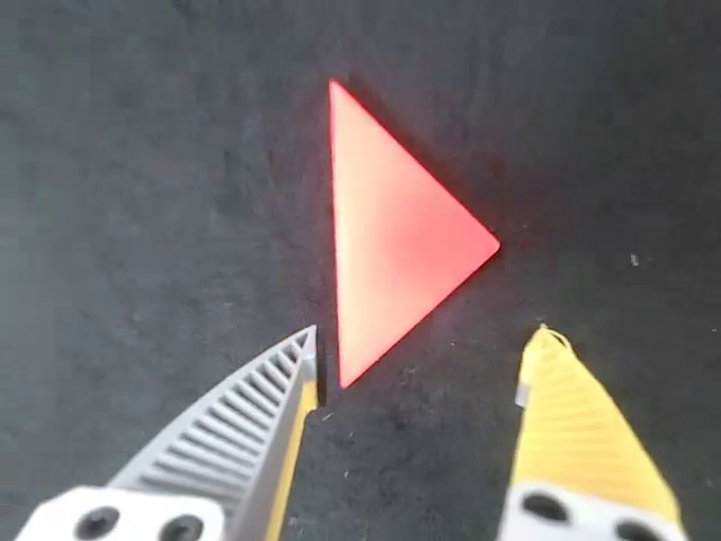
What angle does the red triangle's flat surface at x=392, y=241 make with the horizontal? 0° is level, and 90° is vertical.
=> 1°
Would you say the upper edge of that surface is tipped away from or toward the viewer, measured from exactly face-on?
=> Toward the viewer
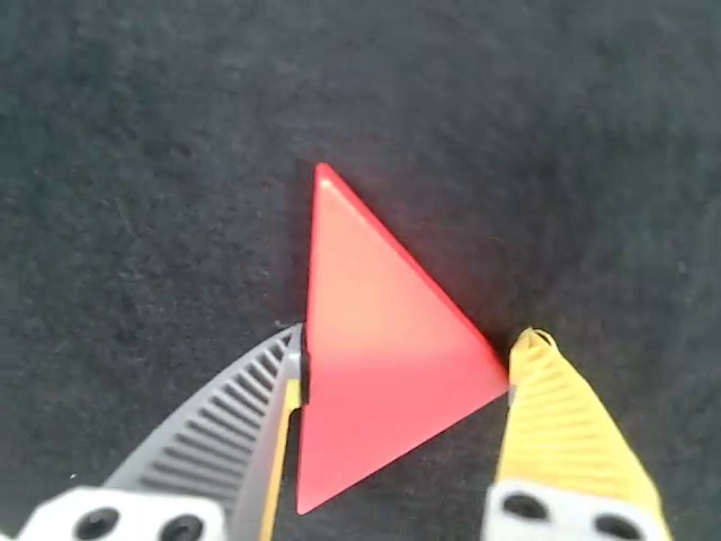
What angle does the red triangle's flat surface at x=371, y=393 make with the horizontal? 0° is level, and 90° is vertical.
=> 4°
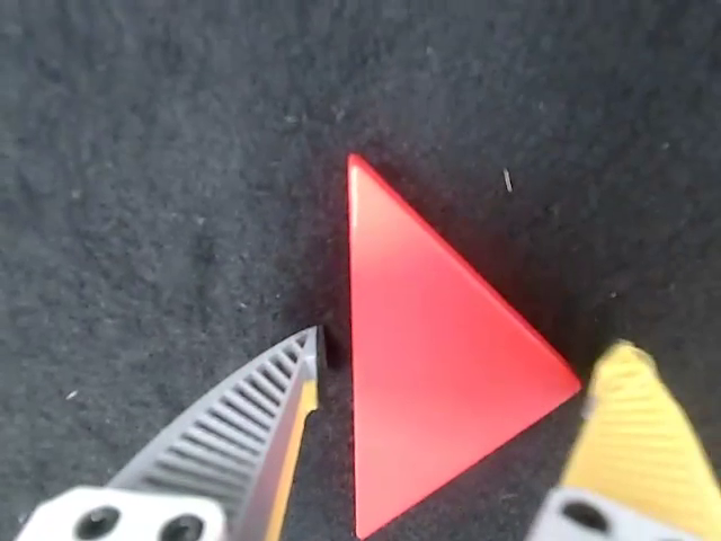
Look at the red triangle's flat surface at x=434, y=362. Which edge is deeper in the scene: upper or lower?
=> The lower edge
